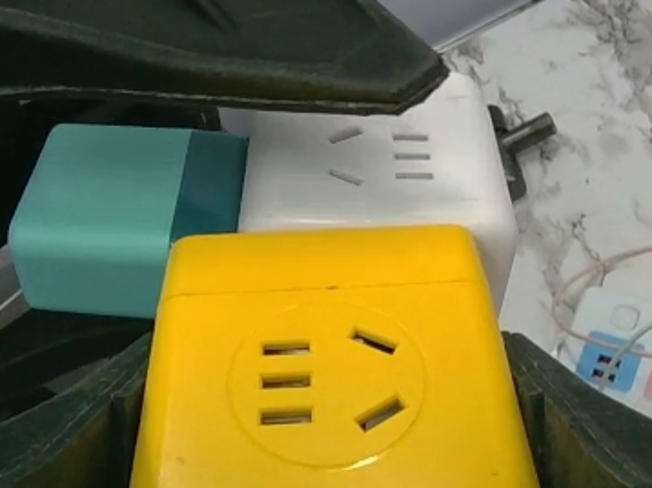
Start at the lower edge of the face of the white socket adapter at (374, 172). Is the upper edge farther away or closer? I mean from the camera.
Farther away
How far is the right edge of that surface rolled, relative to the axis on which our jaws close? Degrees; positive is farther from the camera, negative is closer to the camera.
2
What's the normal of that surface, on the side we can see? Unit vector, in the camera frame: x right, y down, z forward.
(-0.02, -0.63, -0.78)
